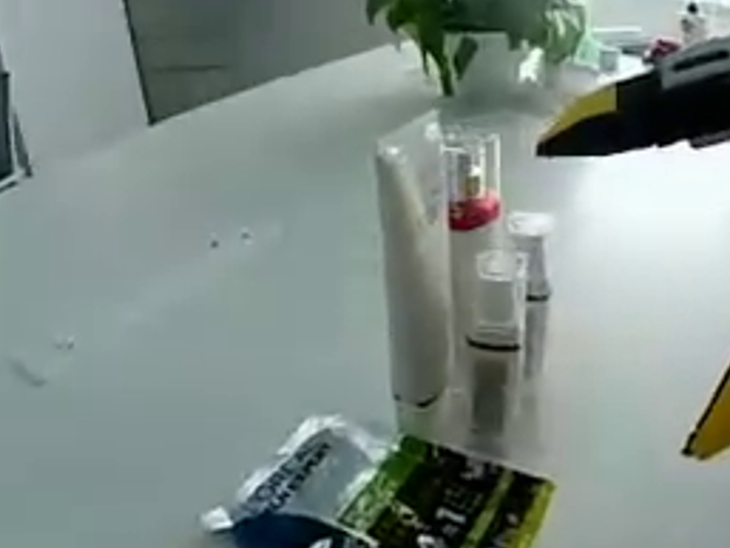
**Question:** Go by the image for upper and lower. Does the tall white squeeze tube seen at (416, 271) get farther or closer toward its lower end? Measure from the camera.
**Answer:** Farther.

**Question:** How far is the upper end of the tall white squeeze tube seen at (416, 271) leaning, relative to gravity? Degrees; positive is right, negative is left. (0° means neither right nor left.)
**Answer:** 0

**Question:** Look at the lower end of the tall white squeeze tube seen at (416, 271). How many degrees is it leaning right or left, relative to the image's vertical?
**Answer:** Right by 3 deg.

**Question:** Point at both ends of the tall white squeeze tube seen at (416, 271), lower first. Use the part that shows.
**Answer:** (421, 427) and (405, 116)

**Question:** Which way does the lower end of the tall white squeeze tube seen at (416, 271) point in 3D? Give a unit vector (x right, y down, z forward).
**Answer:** [0.09, 0.88, 0.47]

